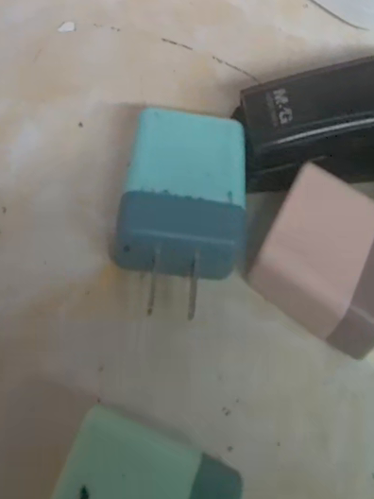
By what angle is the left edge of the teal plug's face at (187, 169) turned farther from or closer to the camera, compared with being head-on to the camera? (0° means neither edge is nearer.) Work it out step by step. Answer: Normal (right, down, forward): [0.12, -0.40, -0.91]
Result: 8° closer
